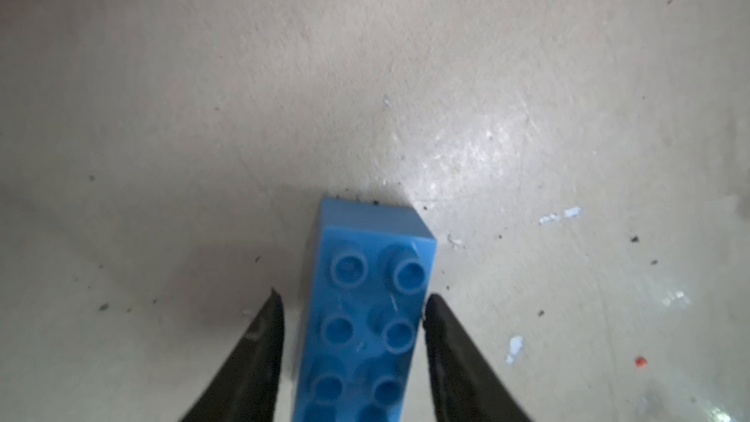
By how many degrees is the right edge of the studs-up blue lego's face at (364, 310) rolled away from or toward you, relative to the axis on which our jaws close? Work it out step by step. Normal (right, down, forward): x=0.13, y=0.37, z=-0.92
Line between the fingertips: x=1.00, y=-0.01, z=0.05
Result: away by 5 degrees
